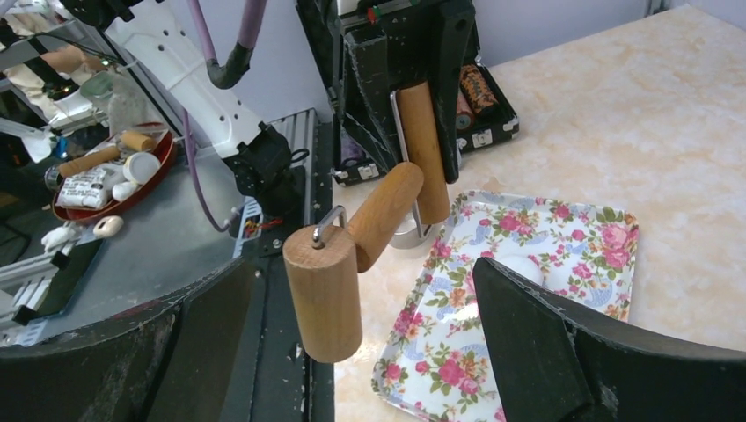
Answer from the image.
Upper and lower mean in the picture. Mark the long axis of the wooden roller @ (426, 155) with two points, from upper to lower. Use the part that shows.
(411, 85) and (441, 222)
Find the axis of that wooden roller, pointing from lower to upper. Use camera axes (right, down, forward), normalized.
(-0.26, -0.86, -0.44)
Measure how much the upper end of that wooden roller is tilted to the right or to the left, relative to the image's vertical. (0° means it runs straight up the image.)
to the left by 12°
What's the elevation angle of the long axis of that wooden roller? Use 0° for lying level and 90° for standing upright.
72°
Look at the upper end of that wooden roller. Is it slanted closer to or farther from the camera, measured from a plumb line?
farther from the camera
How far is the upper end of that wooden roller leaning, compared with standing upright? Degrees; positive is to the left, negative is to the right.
-2
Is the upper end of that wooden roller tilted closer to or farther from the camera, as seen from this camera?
closer to the camera
